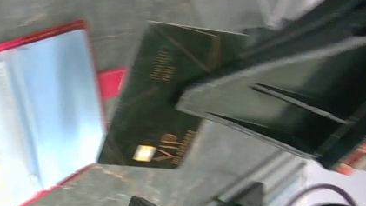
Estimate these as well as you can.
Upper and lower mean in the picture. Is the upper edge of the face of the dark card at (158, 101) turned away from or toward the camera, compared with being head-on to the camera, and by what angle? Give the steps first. Normal (right, down, forward): x=0.37, y=0.48, z=-0.80
Result: 30° toward the camera.
